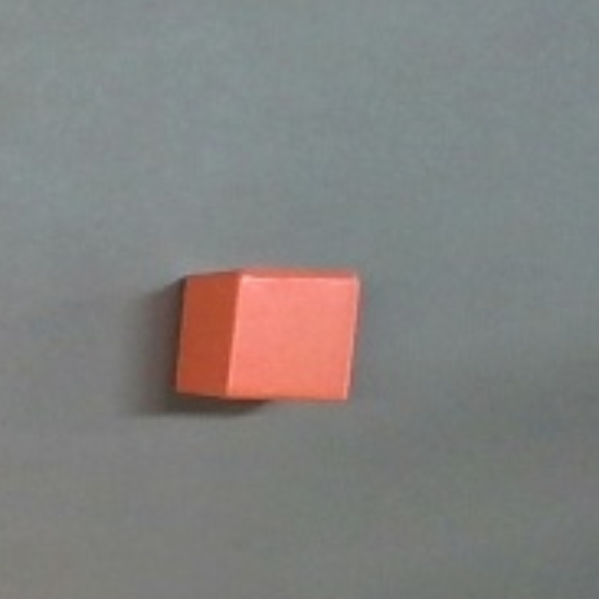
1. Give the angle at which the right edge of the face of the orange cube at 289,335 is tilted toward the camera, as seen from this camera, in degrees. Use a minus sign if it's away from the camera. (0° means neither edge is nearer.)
-28
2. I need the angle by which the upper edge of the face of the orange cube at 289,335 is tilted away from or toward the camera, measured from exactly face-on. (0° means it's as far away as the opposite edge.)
3 deg away
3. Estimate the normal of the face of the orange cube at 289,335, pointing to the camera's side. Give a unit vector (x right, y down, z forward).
(0.47, -0.06, -0.88)
